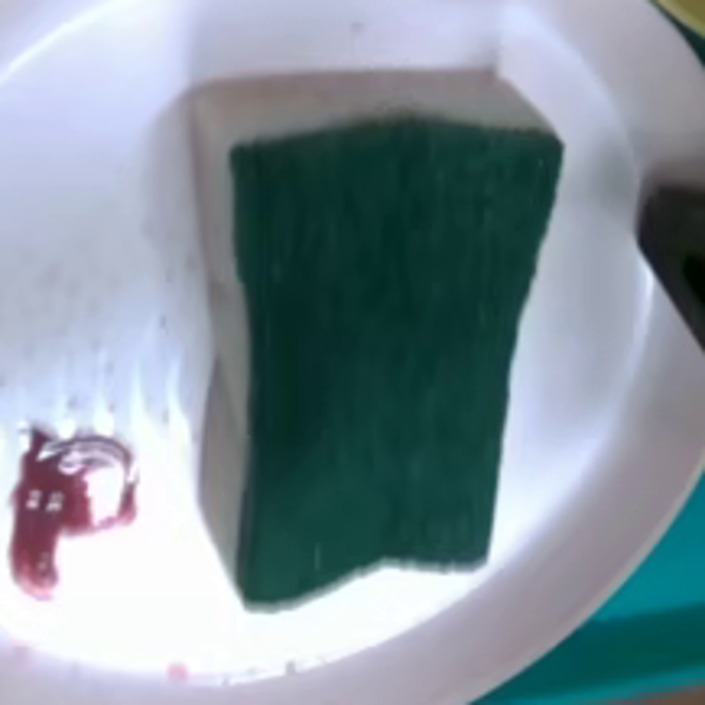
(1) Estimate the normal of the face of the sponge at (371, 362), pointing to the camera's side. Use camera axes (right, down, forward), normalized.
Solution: (0.31, 0.46, -0.83)
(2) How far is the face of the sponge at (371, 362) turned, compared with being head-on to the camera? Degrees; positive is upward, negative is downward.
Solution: -30
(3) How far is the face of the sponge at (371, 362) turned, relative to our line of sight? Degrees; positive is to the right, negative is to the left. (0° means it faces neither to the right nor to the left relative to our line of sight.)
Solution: 22
